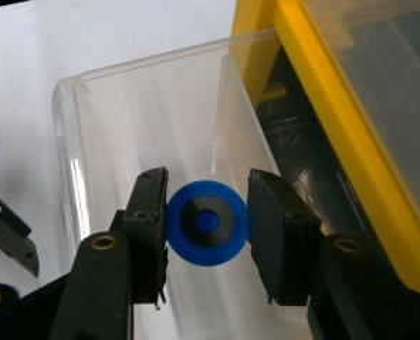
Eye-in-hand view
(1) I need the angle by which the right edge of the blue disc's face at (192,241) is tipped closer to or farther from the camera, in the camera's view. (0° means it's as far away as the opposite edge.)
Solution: 4° farther from the camera.
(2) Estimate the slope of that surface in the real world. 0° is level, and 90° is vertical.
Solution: 7°.
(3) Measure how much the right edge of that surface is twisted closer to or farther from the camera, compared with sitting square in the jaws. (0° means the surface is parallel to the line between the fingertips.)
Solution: 0°.
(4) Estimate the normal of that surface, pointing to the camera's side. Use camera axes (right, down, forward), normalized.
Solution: (0.12, -0.25, -0.96)
